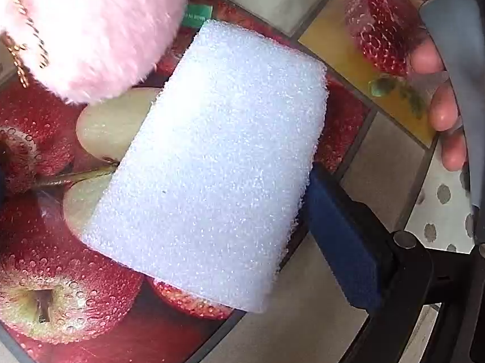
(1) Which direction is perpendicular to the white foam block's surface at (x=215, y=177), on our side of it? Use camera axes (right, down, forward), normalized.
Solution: x=0.22, y=-0.25, z=-0.94
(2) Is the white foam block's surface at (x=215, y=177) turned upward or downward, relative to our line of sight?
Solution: Up.
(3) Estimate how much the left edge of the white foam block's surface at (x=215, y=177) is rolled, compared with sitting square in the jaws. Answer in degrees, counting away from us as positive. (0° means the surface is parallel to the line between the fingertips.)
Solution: 2
